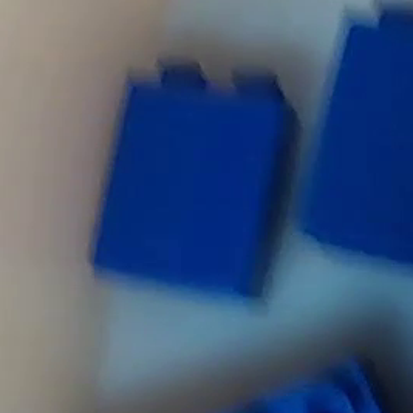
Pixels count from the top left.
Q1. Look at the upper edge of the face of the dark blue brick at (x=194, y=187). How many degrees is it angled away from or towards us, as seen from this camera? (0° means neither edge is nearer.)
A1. 10° away

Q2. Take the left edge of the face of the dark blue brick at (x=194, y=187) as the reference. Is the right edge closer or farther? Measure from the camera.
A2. closer

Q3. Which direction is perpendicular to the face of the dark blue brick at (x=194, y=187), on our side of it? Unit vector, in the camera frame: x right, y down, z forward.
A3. (-0.28, -0.14, -0.95)

